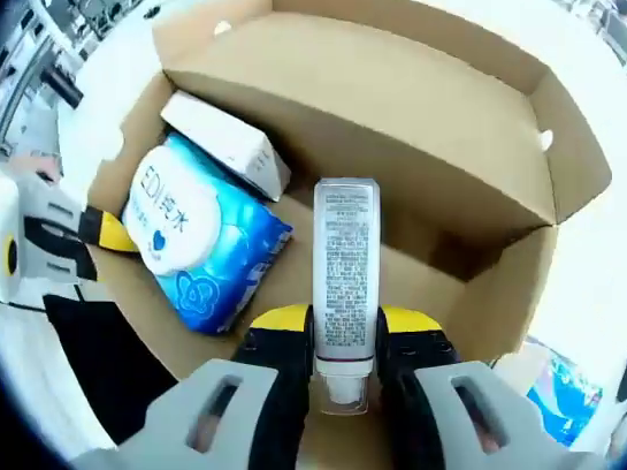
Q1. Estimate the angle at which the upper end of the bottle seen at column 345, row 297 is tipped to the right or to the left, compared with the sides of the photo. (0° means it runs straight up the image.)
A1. 0°.

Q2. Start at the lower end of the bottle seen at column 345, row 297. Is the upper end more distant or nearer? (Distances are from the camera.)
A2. Nearer.

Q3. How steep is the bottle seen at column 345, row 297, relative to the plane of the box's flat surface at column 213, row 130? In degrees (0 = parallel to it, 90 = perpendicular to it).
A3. 10°.

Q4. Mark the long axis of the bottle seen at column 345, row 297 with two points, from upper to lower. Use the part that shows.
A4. column 344, row 178 and column 344, row 414

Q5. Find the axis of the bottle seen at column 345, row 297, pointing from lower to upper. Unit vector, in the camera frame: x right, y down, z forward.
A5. [-0.01, -1.00, -0.08]

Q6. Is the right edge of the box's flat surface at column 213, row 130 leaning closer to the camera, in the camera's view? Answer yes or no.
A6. Yes.

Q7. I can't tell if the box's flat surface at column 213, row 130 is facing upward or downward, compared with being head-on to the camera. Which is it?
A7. Upward.

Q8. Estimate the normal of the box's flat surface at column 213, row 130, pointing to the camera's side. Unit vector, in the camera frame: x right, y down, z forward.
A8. [-0.23, -0.10, -0.97]

